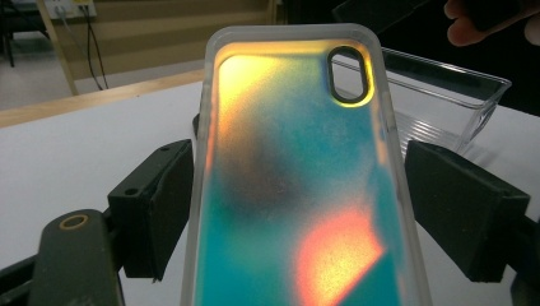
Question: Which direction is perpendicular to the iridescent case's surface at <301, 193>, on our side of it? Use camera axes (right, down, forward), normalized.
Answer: x=-0.01, y=-0.39, z=-0.92

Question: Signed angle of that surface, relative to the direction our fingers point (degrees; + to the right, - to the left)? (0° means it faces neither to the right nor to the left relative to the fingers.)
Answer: -1

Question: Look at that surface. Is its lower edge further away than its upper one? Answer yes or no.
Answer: No.

